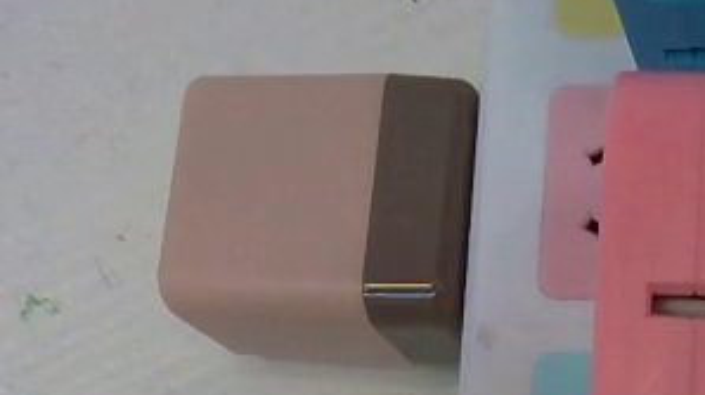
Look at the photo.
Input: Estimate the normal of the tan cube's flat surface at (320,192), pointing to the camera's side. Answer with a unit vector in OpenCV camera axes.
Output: (-0.39, -0.41, -0.82)
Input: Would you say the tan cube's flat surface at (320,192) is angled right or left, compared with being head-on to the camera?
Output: left
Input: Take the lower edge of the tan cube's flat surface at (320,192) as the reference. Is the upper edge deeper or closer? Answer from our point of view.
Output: deeper
